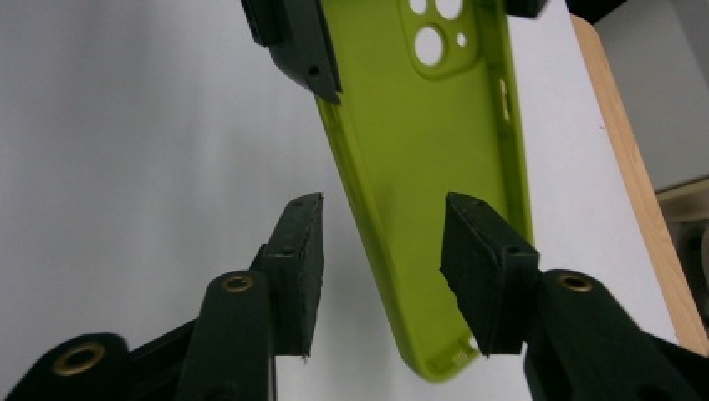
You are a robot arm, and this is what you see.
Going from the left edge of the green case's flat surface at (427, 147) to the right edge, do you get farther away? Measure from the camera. yes
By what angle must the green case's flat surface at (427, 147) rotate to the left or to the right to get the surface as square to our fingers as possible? turn it 28 deg left
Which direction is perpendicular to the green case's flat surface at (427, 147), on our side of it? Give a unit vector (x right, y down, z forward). x=0.47, y=0.13, z=-0.87
